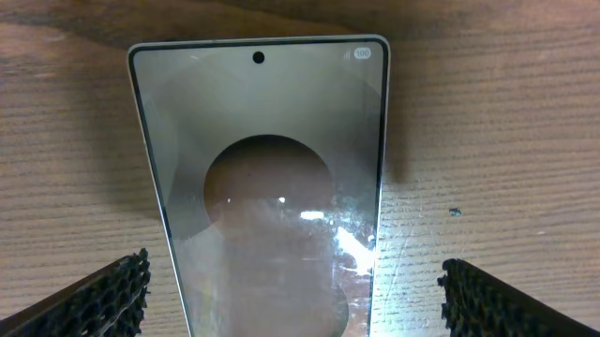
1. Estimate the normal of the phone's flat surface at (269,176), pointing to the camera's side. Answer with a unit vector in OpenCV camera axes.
[0.06, 0.35, -0.94]
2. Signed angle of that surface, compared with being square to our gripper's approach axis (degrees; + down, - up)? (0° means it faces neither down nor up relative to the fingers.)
-6
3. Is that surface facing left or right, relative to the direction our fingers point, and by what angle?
right by 4°
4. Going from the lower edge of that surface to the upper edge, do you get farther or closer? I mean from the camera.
closer
